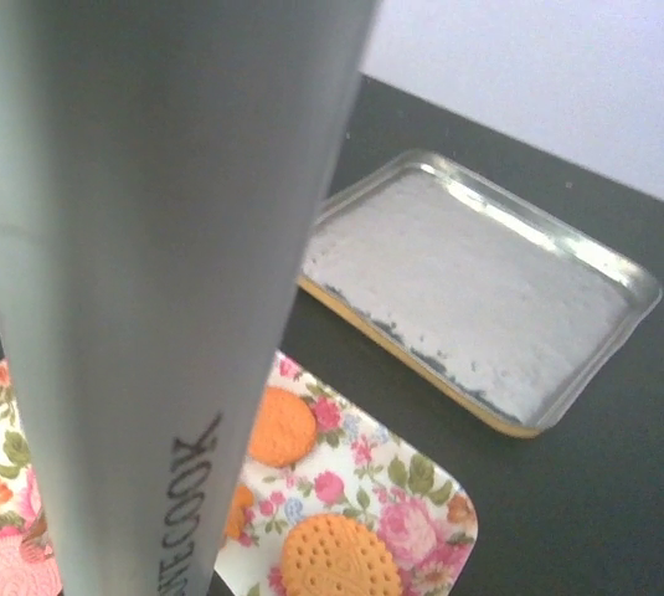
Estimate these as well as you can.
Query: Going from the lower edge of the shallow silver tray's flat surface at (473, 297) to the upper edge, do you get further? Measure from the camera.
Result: yes
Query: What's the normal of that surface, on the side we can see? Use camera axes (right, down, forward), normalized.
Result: (0.28, -0.67, -0.69)
